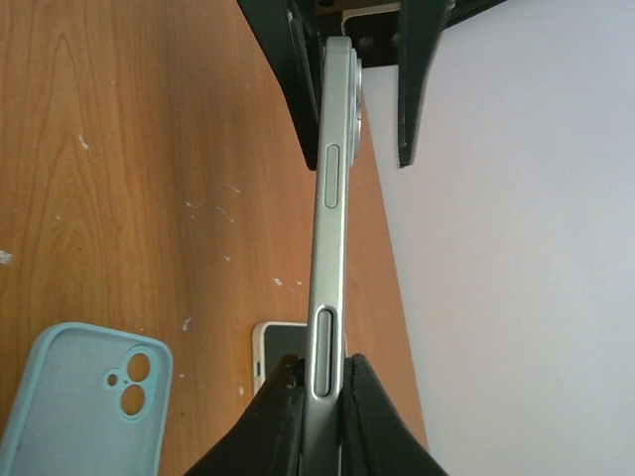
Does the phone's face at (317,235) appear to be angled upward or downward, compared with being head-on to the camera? up
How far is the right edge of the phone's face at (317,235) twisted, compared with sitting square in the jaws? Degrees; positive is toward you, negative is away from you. 1
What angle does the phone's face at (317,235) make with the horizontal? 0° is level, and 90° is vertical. 62°
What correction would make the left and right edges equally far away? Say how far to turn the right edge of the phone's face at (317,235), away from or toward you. turn it away from me by 3°
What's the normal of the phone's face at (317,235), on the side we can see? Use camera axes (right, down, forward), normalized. x=-0.04, y=-0.38, z=-0.92
